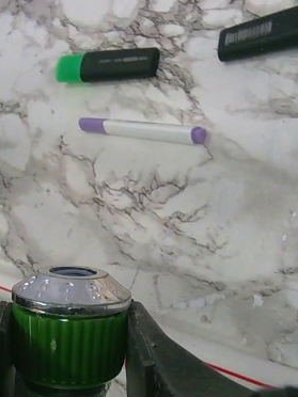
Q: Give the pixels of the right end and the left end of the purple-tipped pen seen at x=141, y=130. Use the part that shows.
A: x=207, y=137 and x=78, y=124
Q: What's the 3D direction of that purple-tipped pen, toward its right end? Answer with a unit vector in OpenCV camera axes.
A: (0.82, 0.19, -0.54)
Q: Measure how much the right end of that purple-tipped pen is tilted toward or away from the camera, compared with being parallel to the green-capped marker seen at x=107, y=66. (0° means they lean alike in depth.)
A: Toward the camera by 5°
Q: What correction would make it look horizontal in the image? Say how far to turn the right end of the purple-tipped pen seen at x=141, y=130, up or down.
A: Turn it up by 6°
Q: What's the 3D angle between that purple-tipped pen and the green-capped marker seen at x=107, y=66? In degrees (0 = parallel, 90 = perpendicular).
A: 6°
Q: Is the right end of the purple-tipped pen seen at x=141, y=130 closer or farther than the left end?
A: Closer
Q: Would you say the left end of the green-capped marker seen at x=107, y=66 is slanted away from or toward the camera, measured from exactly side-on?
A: Away from the camera
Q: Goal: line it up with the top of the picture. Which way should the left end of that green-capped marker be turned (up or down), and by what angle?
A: Turn it up by 6°
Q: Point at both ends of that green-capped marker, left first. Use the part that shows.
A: x=55, y=71 and x=159, y=61
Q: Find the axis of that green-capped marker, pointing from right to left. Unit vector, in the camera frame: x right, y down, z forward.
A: (-0.87, -0.11, 0.48)
